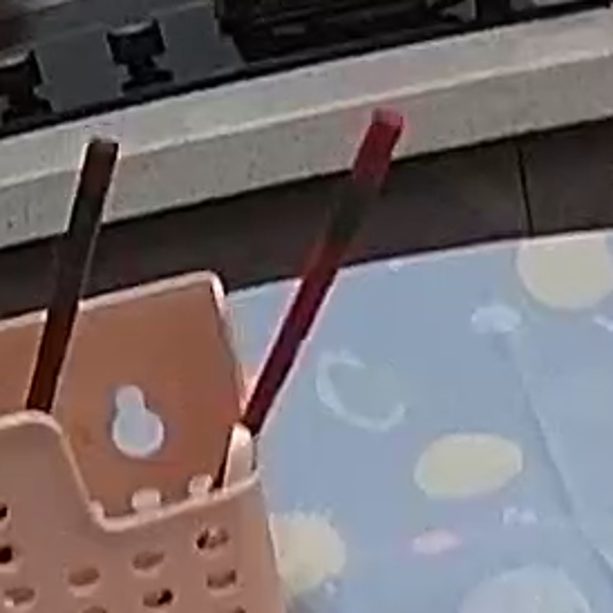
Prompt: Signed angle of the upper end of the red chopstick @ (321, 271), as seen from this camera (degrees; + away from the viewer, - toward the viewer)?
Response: -31

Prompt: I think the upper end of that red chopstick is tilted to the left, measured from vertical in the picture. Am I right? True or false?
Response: false

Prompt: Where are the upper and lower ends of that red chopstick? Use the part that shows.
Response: (395, 110) and (244, 431)

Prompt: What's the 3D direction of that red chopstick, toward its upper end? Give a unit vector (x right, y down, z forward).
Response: [0.37, -0.76, -0.54]

